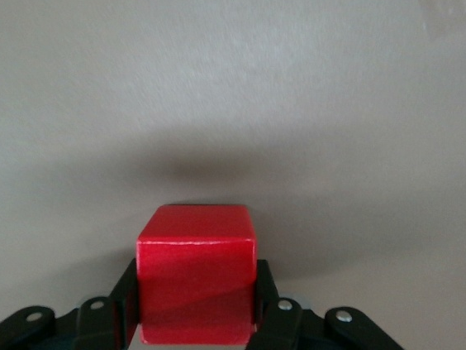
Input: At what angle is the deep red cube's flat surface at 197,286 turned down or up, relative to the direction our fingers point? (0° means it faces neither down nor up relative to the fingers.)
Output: 0 deg.
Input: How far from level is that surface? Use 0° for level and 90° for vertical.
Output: 1 deg.
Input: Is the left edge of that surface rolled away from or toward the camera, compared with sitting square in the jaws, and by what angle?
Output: 1 deg toward the camera.
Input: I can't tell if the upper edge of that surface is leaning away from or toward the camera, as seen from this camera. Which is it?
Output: Toward the camera.
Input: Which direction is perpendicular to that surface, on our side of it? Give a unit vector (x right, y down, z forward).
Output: [0.05, 0.16, -0.99]
